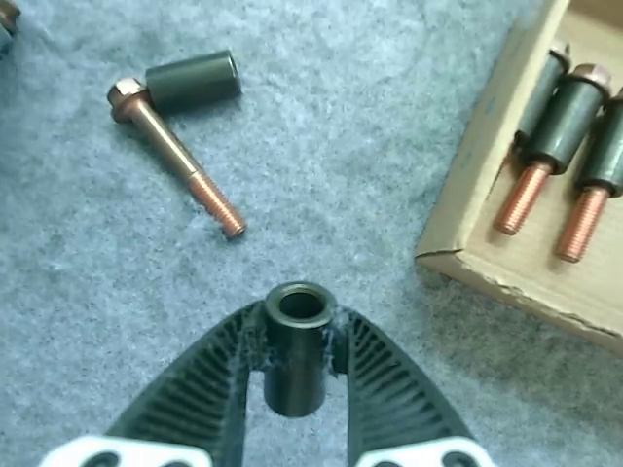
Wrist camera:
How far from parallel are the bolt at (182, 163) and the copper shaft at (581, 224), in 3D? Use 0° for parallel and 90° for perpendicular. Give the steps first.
Ends: upper (115, 83); lower (241, 233)
Axis, lower to upper (right, down, forward): (-0.64, -0.77, -0.01)
Other ends: upper (597, 185); lower (566, 261)
Other axis, lower to upper: (0.39, -0.92, 0.01)
Result: 63 deg
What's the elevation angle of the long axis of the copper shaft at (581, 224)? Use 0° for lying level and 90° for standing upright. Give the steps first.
Ends: lower (566, 261); upper (597, 185)
Axis, upper to lower (right, down, forward): (-0.39, 0.92, -0.01)
Up: (0.01, -0.11, -0.99)
Result: 5 deg
